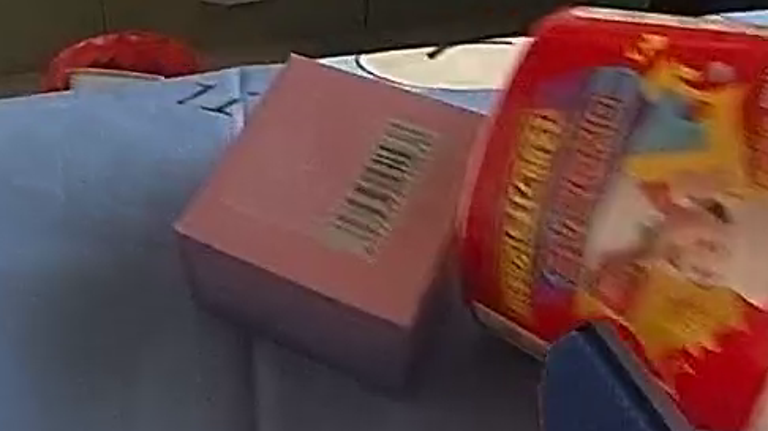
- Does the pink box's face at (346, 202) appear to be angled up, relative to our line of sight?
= yes
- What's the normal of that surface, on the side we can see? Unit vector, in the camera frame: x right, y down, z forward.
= x=-0.05, y=-0.50, z=-0.86
